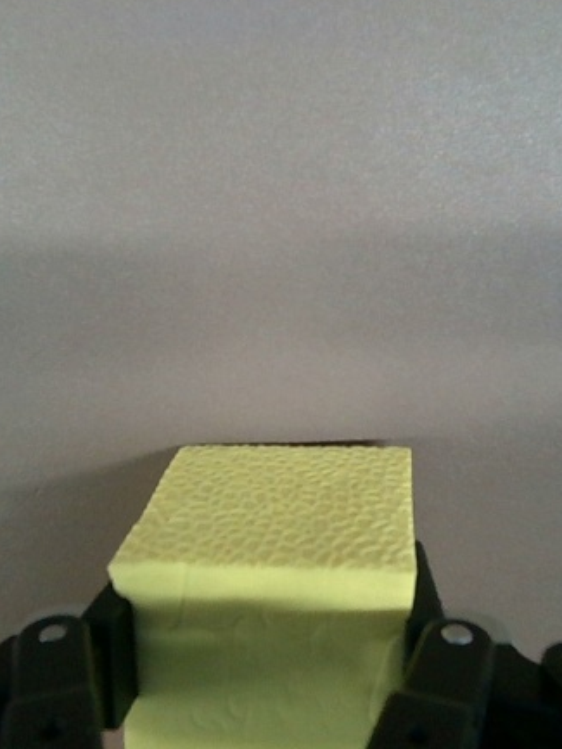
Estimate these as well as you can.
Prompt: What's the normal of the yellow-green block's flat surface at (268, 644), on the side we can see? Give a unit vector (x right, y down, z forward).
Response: (-0.12, 0.24, -0.96)

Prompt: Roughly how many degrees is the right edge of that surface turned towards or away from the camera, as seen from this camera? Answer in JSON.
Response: {"direction": "towards", "degrees": 9}

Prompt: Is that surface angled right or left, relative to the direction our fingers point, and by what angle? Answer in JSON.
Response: {"direction": "left", "degrees": 4}

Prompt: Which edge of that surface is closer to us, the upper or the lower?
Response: Upper

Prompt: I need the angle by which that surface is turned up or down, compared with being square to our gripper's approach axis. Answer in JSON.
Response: {"direction": "down", "degrees": 6}

